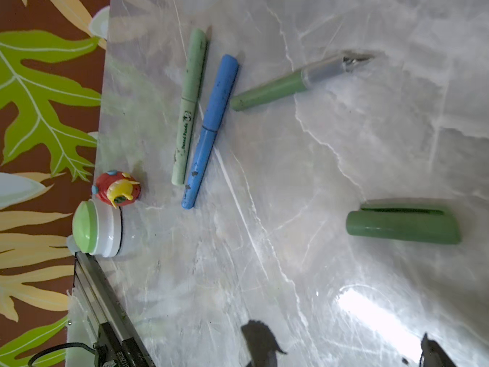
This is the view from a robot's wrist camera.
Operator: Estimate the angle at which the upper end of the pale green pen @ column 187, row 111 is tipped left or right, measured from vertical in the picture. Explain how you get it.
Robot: Ends: upper column 200, row 29; lower column 176, row 185
Result: 9 degrees right
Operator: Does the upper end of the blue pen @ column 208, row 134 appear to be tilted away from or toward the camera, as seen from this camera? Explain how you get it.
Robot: Ends: upper column 232, row 56; lower column 185, row 208
Axis, lower to upper (right, down, forward): x=0.34, y=-0.85, z=-0.40
Result: toward
